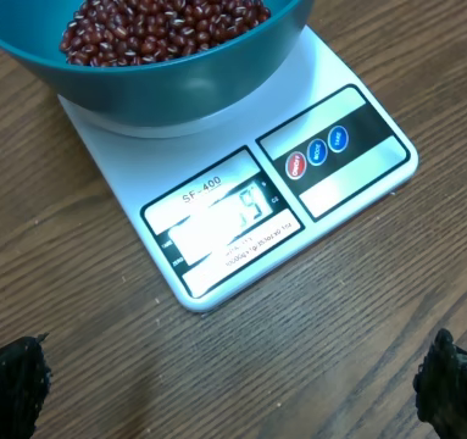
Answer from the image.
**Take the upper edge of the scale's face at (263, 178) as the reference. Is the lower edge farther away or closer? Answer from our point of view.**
Closer.

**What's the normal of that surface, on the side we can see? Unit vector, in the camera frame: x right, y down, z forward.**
[-0.02, -0.28, -0.96]

